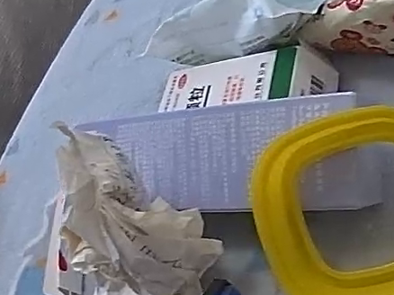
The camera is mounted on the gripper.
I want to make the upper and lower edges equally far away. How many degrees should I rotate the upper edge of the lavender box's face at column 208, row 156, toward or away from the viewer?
Turn it toward the viewer by 2 degrees.
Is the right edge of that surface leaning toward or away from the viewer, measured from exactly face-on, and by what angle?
Toward by 34 degrees.
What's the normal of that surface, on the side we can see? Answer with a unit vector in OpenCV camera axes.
(-0.58, -0.04, -0.82)
